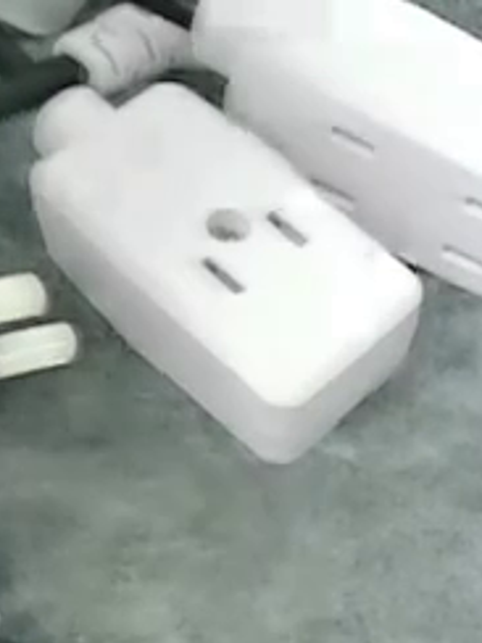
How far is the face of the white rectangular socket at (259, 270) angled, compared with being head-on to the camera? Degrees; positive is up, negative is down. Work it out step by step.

Normal (right, down, forward): [0.00, -0.56, -0.83]
Result: 36

